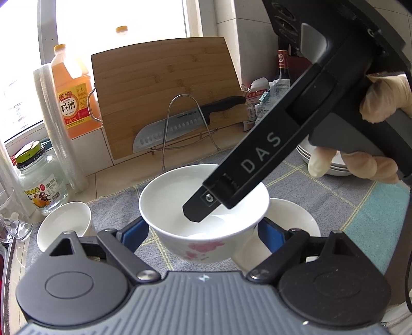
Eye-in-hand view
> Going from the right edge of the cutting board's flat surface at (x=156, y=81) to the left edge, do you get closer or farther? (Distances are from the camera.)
closer
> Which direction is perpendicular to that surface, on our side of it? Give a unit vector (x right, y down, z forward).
x=0.42, y=0.07, z=-0.91
